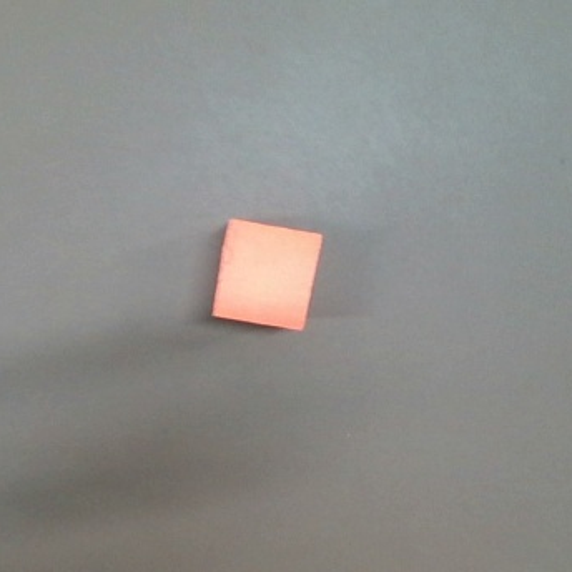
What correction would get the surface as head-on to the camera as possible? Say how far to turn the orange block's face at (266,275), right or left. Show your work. Normal (right, down, forward): [0.08, 0.08, -0.99]
Result: Turn it 3° left
